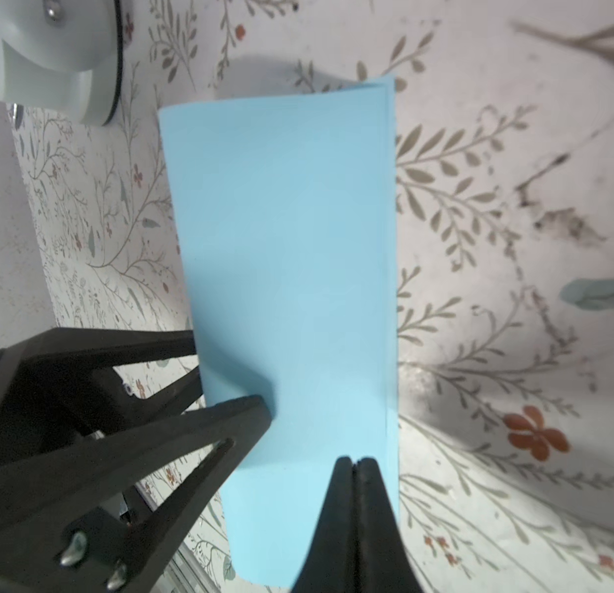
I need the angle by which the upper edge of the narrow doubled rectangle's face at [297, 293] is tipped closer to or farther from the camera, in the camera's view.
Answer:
16° closer
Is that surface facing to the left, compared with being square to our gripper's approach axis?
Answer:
yep
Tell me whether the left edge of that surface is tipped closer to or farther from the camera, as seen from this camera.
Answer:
farther
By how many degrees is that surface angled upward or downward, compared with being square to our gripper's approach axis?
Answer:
12° up
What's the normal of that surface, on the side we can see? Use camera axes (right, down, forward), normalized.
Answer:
(-0.42, 0.26, -0.87)
